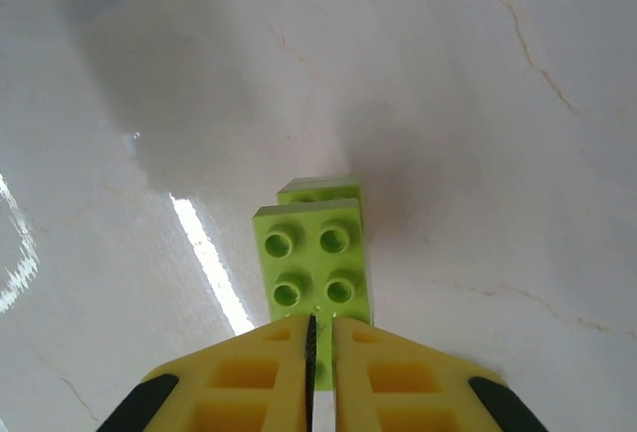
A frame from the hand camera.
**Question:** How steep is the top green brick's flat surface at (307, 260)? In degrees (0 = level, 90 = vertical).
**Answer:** 2 degrees

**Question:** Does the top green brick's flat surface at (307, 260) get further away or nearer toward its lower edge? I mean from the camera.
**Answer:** further away

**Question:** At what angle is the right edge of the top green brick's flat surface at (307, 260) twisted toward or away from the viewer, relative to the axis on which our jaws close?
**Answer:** toward by 7 degrees

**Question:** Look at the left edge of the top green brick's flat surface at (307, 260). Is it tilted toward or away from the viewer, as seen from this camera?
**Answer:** away

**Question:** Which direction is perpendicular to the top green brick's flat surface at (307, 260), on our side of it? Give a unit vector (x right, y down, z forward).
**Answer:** (-0.12, 0.28, -0.95)

